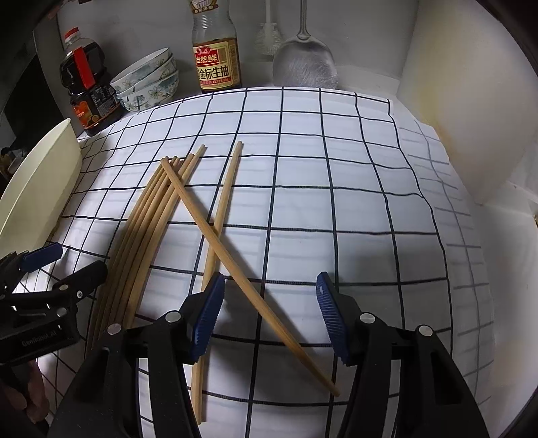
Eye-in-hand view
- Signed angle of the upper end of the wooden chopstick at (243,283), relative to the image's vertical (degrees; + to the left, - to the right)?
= 37
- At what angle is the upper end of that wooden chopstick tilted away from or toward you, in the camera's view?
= Away from me by 28°
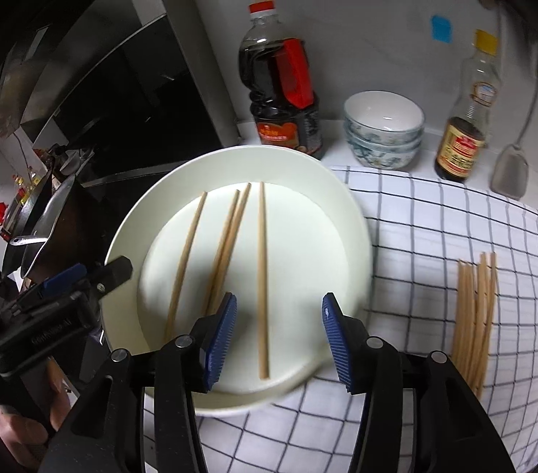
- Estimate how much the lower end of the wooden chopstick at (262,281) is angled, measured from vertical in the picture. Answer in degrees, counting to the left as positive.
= 0
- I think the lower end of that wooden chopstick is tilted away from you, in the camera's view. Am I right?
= No
